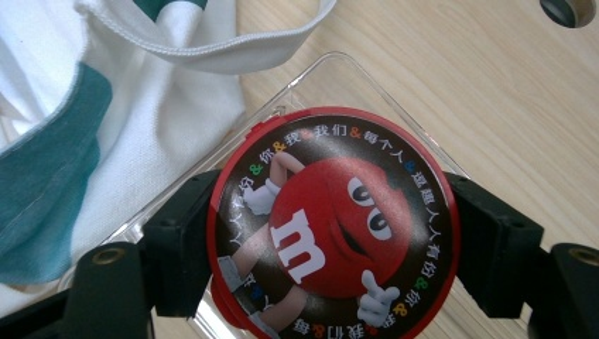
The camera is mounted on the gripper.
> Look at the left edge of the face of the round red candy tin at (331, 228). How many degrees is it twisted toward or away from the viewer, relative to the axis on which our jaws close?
2 degrees away
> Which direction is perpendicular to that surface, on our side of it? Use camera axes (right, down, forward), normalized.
[-0.02, -0.08, -1.00]
